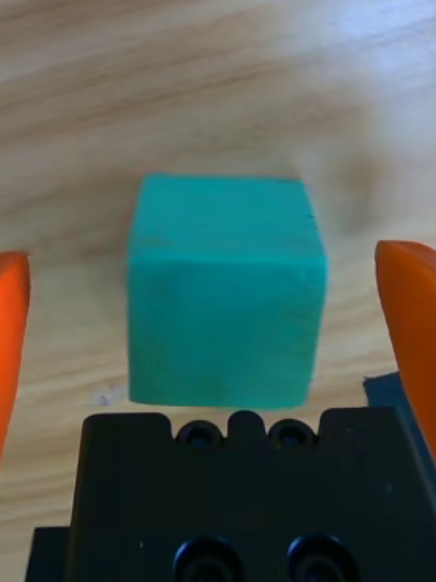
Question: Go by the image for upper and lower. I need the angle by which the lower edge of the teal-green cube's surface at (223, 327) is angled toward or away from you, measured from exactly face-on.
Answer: Away from me by 36 degrees

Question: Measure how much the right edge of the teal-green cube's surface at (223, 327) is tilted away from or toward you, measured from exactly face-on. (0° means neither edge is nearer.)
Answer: Away from me by 1 degree

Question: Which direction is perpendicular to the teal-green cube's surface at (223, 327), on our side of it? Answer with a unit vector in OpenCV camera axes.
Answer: (0.01, 0.55, -0.84)

